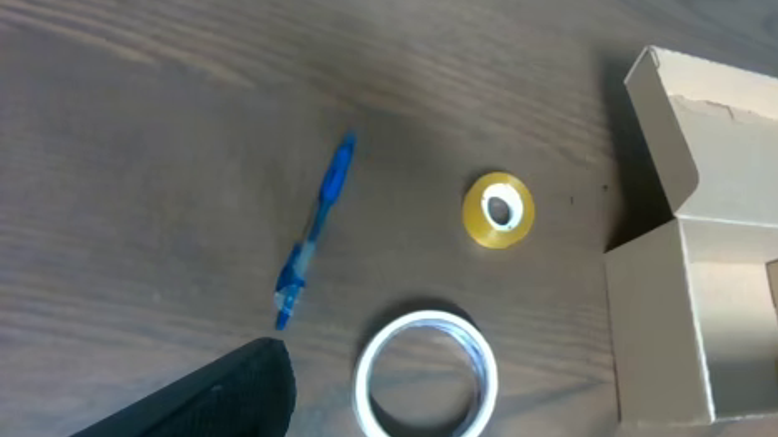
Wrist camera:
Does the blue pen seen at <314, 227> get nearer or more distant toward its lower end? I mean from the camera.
Nearer.

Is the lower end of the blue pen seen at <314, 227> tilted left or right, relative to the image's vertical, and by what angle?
23 degrees left.

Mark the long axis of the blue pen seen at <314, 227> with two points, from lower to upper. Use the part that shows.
<271, 327> and <353, 134>

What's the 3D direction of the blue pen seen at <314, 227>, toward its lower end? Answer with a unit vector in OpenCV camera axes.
x=-0.31, y=0.90, z=-0.31

